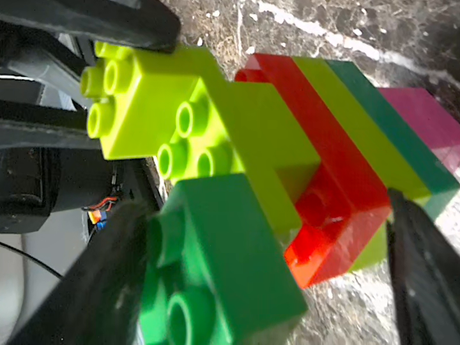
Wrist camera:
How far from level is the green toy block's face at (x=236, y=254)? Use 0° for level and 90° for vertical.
85 deg.
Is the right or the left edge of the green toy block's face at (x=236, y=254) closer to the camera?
The left edge.
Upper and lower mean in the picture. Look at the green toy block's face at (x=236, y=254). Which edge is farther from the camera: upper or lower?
The upper edge.
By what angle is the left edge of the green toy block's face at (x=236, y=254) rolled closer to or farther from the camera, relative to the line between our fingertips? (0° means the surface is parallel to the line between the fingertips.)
20 deg closer to the camera.
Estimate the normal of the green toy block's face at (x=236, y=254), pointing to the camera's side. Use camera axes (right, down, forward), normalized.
[0.31, -0.66, -0.69]
